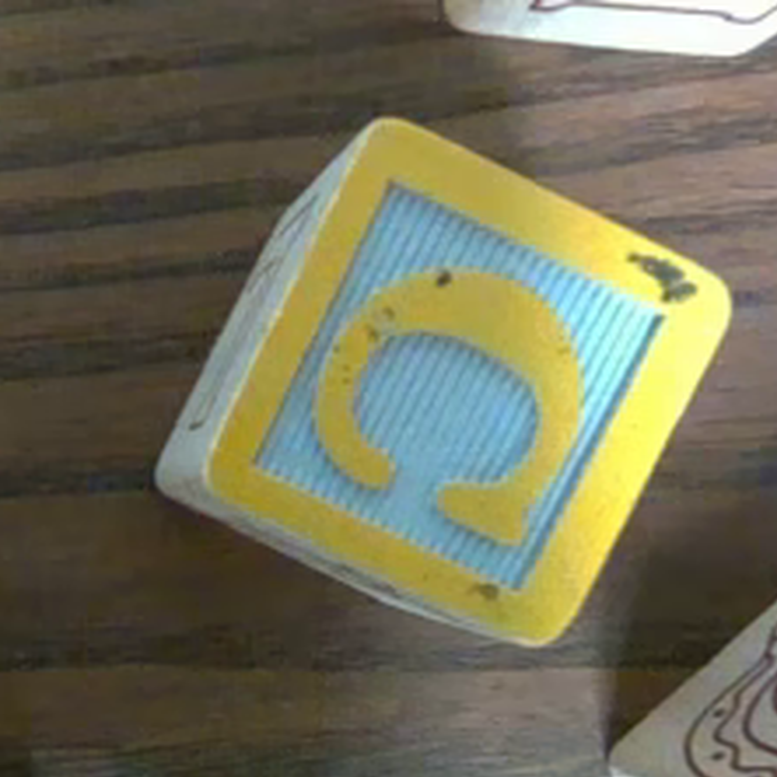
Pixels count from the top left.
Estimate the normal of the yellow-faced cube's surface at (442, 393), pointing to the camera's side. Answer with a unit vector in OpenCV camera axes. x=0.28, y=-0.07, z=-0.96
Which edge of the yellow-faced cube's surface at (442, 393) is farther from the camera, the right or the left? right
